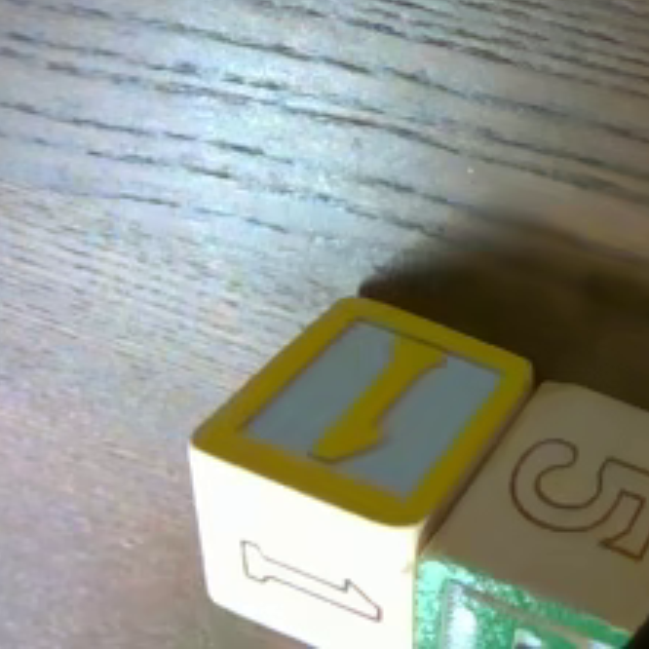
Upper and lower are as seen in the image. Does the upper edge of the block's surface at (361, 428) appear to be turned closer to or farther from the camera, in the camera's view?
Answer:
farther from the camera
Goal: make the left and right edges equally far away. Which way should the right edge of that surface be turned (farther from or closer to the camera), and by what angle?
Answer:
turn it 8° farther from the camera
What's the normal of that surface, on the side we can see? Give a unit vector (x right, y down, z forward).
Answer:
[-0.12, -0.67, -0.73]
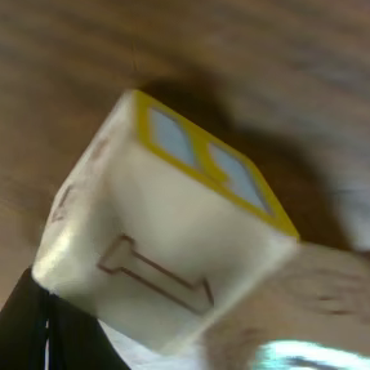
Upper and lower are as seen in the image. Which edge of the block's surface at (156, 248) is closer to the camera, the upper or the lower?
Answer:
the upper edge
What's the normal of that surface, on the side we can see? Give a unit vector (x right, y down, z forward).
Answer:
[0.18, 0.37, -0.91]
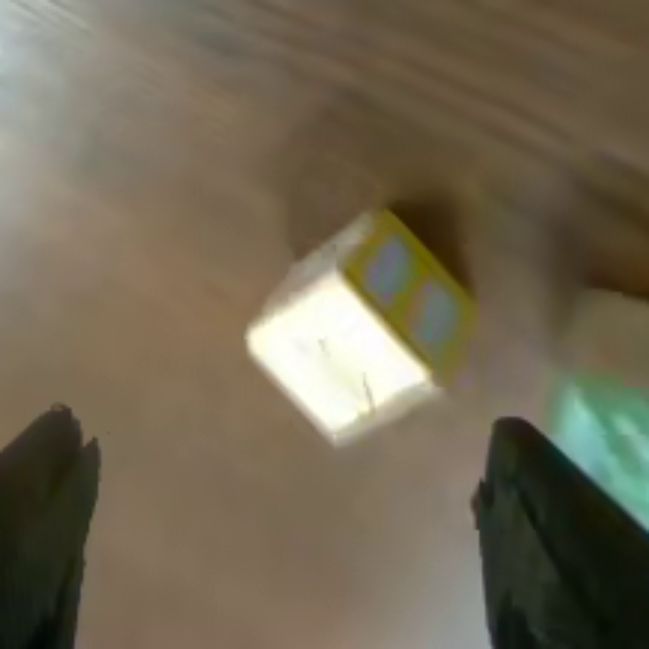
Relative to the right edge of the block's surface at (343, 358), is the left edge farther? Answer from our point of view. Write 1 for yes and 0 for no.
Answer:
1
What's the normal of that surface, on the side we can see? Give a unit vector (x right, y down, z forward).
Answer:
[-0.44, 0.53, -0.72]
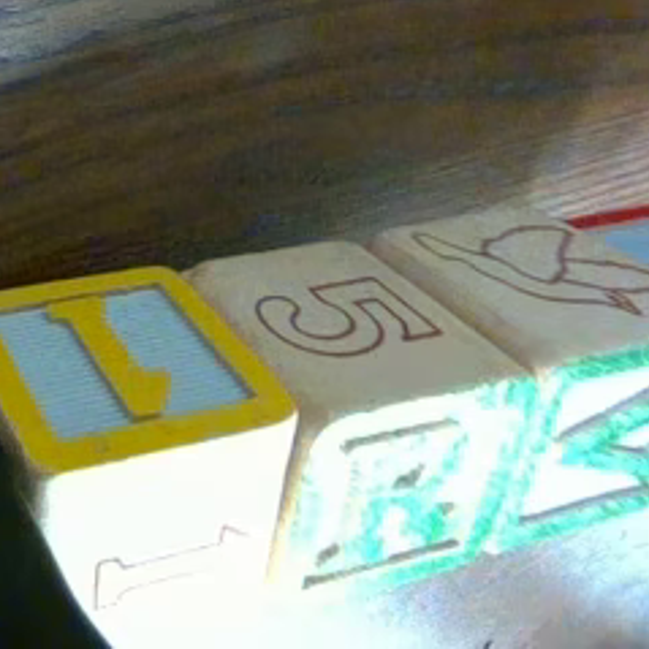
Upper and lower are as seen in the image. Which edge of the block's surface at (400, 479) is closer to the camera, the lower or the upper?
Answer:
the upper edge
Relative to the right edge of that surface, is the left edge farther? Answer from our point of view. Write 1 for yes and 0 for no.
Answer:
0
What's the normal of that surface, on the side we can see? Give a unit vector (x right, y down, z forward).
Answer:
[0.57, 0.55, -0.61]
